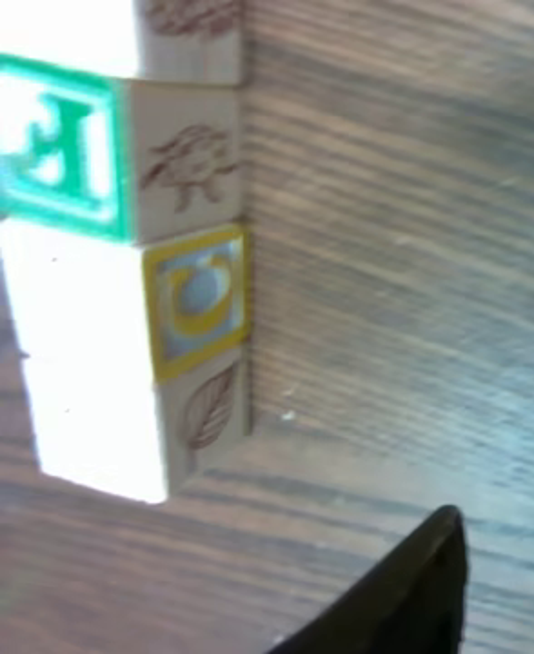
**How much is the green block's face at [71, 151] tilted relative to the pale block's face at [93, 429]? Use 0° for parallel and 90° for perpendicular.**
1 deg.

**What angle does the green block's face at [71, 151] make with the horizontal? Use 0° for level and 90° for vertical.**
1 deg.

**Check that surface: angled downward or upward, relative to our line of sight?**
Down.

